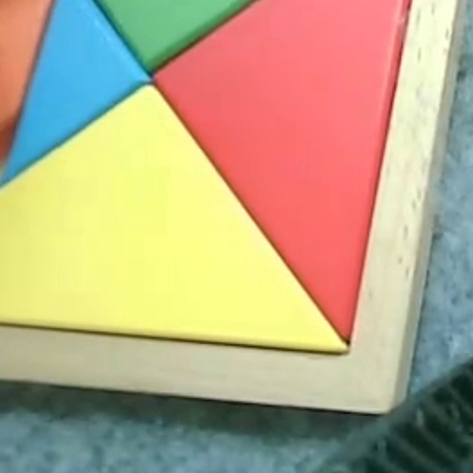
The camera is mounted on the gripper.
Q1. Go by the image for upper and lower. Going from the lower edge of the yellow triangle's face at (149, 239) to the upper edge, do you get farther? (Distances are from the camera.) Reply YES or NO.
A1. YES

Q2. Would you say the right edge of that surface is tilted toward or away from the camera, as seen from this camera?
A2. Toward

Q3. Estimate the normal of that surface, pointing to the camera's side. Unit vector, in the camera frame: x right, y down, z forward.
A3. (-0.42, -0.24, -0.88)

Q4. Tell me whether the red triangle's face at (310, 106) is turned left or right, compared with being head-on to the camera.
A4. Left

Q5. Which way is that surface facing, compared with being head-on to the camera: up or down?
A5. Up

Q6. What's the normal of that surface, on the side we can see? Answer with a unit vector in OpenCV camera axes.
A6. (-0.40, -0.25, -0.88)

